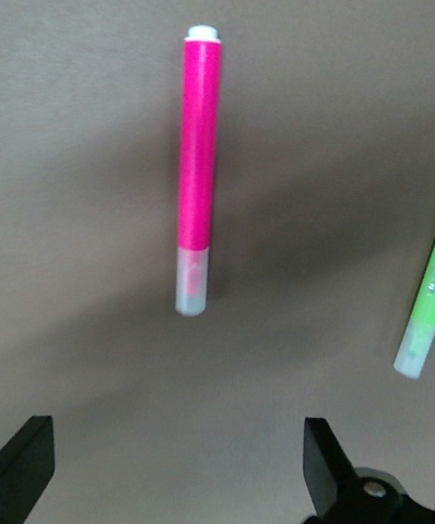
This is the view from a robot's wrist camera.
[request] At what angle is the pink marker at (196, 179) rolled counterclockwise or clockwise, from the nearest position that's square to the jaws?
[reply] 4° clockwise
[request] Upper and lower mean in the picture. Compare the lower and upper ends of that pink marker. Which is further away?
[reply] the lower end
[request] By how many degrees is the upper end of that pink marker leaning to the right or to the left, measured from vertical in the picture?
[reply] 2° to the right
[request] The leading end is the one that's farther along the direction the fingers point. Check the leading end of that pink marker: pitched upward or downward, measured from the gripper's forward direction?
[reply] downward
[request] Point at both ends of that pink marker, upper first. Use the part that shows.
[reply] (202, 25) and (191, 315)
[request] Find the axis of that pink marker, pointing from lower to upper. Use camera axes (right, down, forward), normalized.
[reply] x=0.06, y=-0.92, z=-0.39
